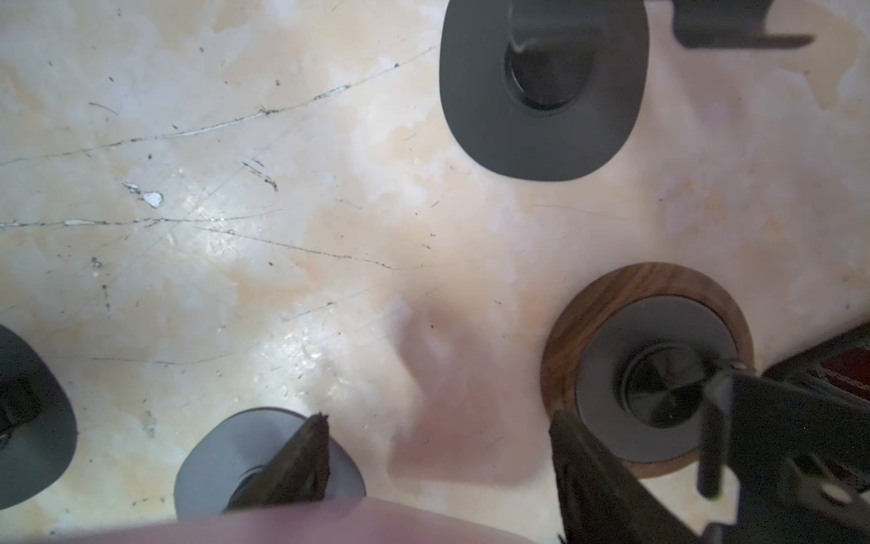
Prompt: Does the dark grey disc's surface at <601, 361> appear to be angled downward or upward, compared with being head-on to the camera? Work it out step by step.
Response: Normal (right, down, forward): x=0.01, y=0.17, z=-0.99
Result: Down

